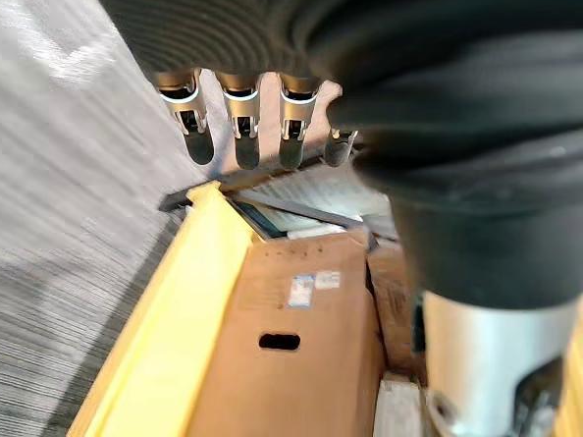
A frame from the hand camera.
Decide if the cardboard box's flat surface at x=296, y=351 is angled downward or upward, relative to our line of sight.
Up.
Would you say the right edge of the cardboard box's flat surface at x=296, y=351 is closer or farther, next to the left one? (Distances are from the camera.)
Closer.
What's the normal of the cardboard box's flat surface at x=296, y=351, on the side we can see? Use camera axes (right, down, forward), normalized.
[-0.47, -0.61, -0.63]
